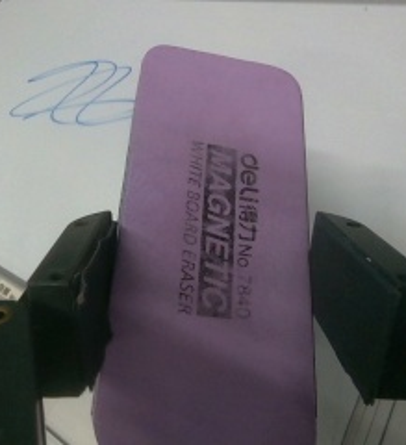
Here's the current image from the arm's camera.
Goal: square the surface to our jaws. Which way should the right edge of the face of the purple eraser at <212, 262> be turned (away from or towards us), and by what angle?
Turn it 4° towards us.

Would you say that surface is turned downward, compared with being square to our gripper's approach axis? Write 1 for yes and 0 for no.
0

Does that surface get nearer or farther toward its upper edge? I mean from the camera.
Farther.

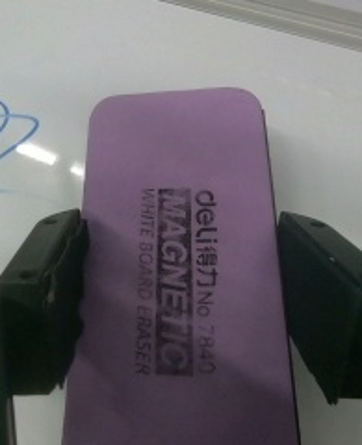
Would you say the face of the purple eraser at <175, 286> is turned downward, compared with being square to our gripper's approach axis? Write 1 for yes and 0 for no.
0

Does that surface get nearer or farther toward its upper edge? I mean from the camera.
Farther.

